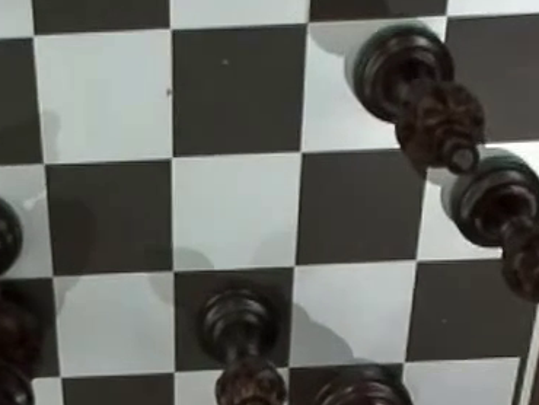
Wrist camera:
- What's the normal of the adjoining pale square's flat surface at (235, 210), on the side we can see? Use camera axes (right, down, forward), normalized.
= x=0.12, y=0.39, z=-0.91
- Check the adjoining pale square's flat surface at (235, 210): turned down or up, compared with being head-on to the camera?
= down
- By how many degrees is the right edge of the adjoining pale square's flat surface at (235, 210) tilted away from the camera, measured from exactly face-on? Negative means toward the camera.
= 6
